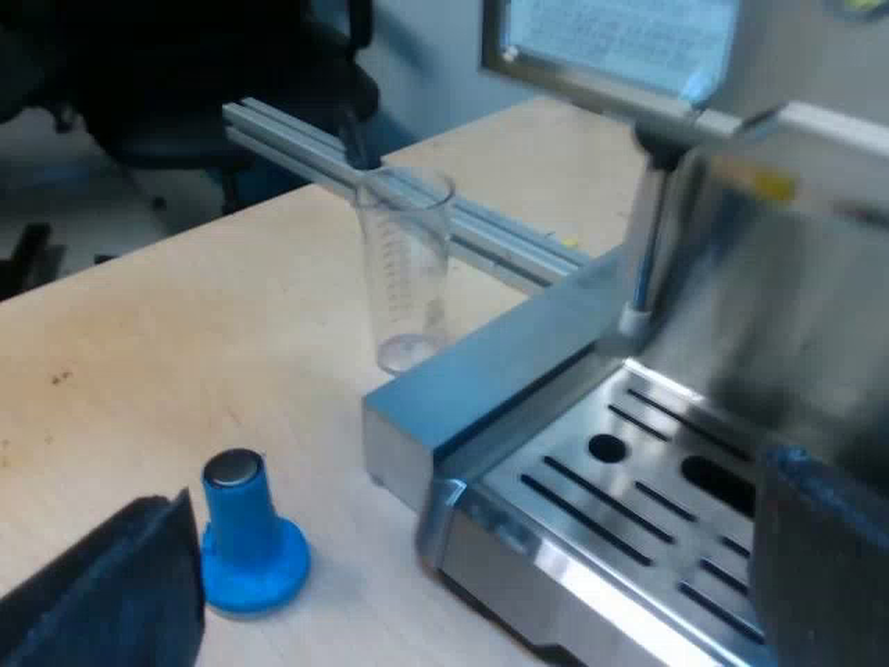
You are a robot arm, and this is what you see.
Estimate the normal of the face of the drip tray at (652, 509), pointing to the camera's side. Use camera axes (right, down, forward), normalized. [0.01, -0.79, -0.61]
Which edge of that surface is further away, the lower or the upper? upper
